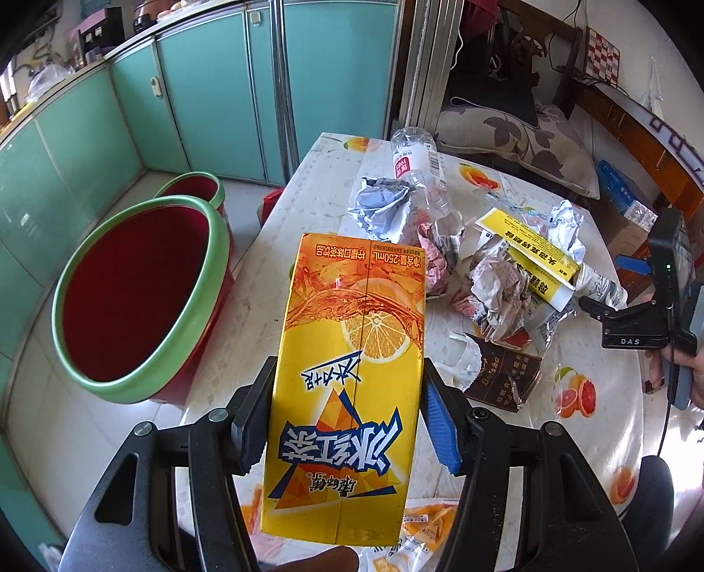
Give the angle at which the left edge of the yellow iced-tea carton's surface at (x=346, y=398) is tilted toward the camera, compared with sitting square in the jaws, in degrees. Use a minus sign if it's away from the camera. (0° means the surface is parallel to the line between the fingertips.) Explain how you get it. Normal (right, down, forward): x=0.08, y=-0.41, z=-0.91
Line between the fingertips: x=1.00, y=0.01, z=0.03
Result: 3
